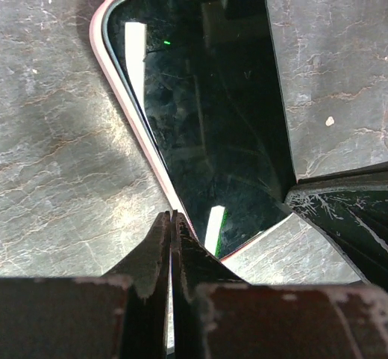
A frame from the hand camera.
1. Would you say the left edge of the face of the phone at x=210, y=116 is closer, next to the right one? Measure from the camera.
Yep.
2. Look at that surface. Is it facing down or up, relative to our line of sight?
Down.
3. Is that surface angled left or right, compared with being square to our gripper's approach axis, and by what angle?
Right by 26°.
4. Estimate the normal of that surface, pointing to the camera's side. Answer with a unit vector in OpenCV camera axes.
(0.45, 0.31, -0.84)
